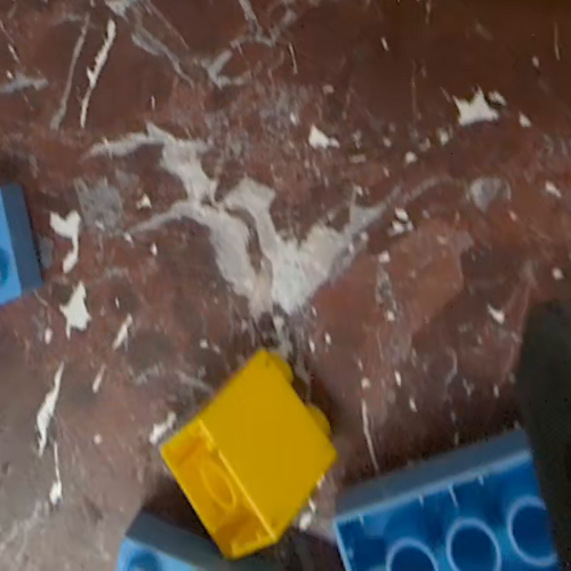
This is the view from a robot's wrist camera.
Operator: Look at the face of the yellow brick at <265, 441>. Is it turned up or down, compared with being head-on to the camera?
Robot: Up
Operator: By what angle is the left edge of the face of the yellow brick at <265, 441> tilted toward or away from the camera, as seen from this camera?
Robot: Toward the camera by 27°
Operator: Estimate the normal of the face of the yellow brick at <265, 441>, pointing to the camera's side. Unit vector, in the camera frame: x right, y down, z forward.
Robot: [0.46, -0.38, -0.80]
